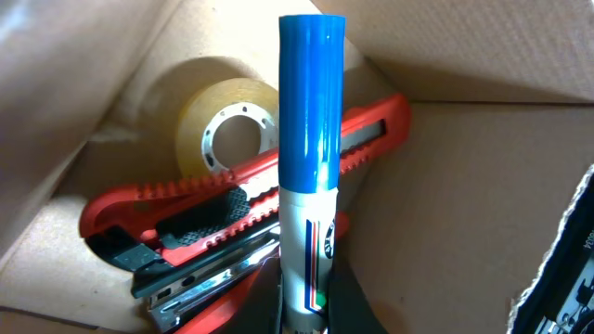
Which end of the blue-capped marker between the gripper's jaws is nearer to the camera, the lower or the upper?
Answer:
The upper end.
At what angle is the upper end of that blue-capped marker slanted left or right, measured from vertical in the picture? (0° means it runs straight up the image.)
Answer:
0 degrees.
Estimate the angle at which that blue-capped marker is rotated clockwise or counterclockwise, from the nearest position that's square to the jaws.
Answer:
1 degree counterclockwise.
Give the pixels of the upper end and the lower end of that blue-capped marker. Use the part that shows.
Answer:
x=310, y=15 and x=308, y=333
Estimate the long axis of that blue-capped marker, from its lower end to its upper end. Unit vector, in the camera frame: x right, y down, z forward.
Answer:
(0.00, -0.98, -0.21)
